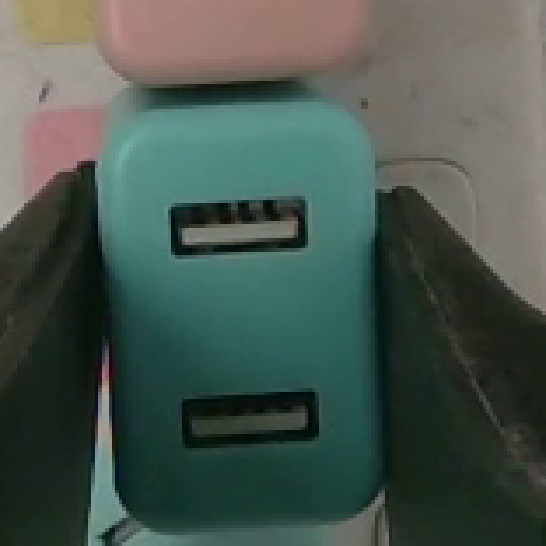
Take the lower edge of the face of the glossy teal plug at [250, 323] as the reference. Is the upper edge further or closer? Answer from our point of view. closer
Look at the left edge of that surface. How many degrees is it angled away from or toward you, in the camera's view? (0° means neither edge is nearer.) 4 degrees toward
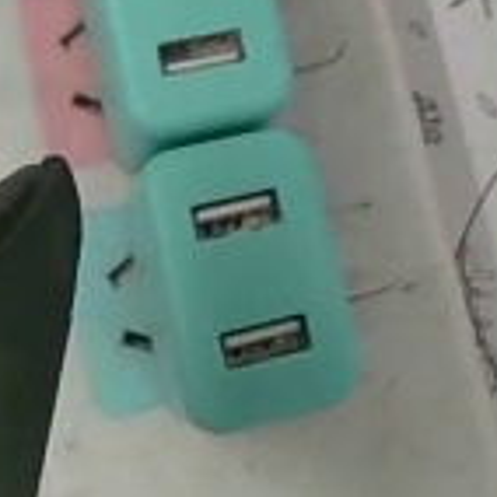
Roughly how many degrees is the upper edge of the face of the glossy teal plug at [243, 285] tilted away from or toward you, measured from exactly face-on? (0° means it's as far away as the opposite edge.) 2 degrees away
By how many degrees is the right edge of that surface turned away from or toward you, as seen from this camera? 4 degrees away
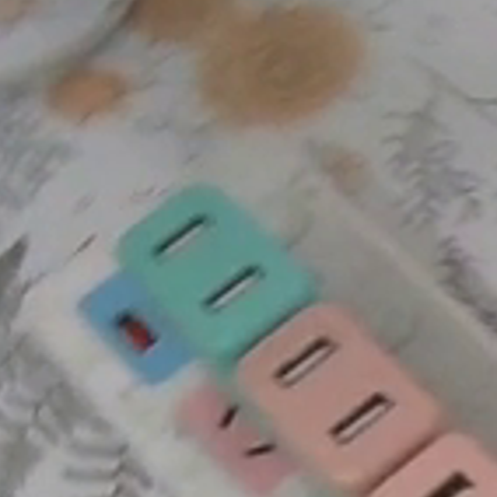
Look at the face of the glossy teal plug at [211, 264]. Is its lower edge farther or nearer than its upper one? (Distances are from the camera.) nearer
